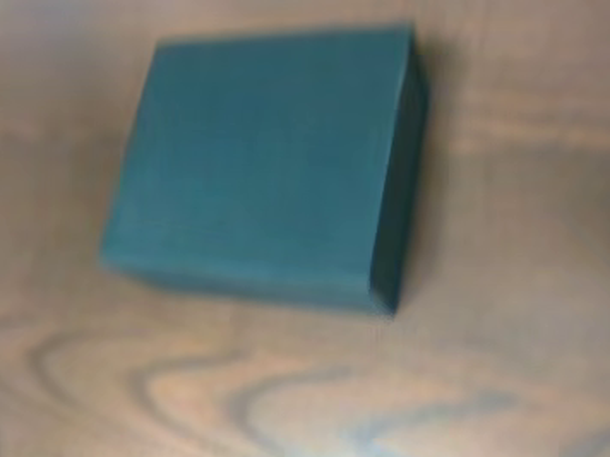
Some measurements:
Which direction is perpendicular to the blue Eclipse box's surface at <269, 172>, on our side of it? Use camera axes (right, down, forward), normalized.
(-0.35, -0.35, -0.87)
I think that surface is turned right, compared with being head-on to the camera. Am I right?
No.
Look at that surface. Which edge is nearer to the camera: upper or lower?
The lower edge.
